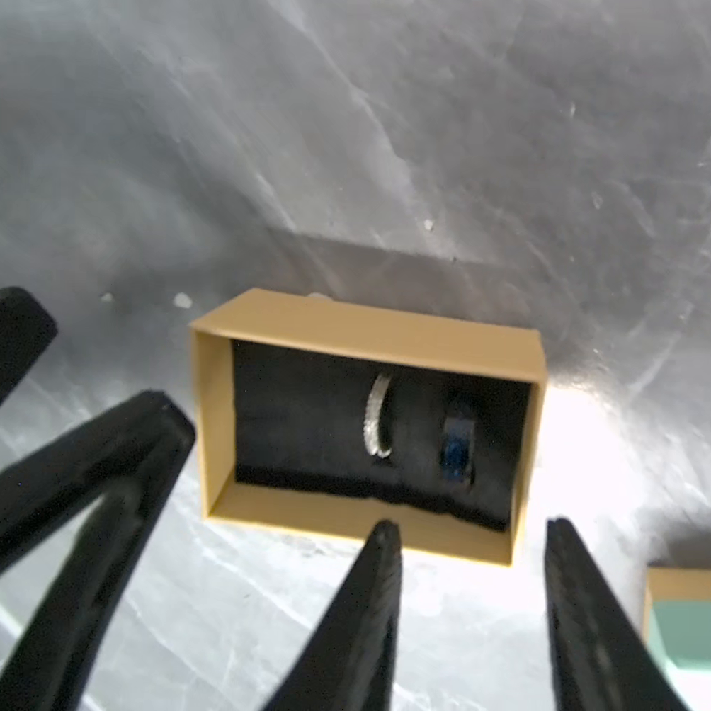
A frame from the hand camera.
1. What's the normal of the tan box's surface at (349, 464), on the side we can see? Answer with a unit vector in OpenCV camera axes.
x=-0.28, y=0.36, z=-0.89
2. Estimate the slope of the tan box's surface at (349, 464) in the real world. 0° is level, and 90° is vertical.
4°
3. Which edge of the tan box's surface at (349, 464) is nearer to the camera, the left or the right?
the right edge
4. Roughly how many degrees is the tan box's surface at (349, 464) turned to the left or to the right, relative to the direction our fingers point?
to the left by 5°
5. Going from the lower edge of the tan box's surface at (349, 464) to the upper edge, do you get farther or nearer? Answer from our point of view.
nearer
